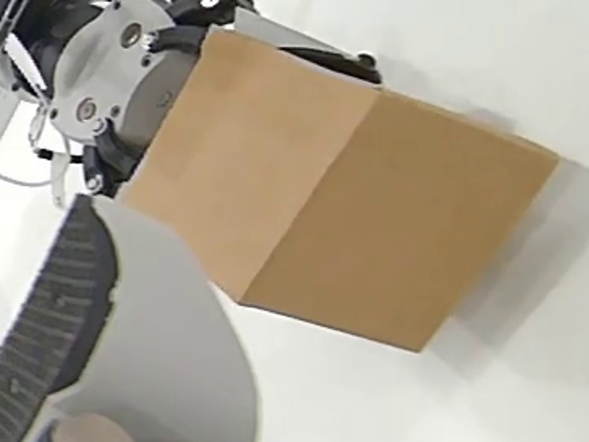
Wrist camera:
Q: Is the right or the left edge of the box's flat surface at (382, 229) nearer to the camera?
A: Left.
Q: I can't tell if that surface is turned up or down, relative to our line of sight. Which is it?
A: Down.
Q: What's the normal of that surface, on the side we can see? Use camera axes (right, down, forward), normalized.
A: (0.49, 0.47, -0.73)
